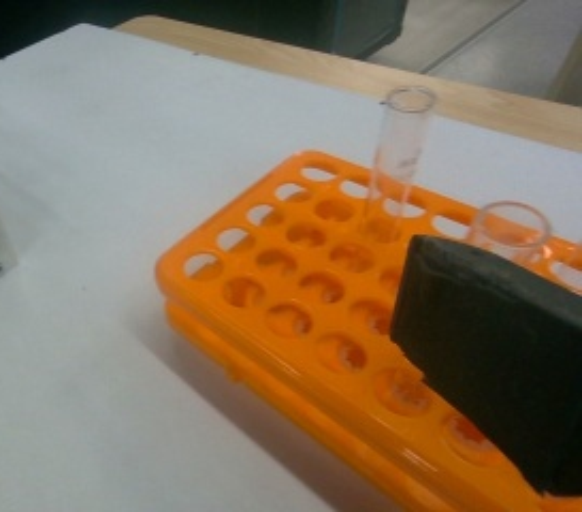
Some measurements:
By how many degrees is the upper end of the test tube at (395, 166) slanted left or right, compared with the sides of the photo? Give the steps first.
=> Ends: upper (416, 86); lower (377, 240)
Result: Right by 14 degrees.
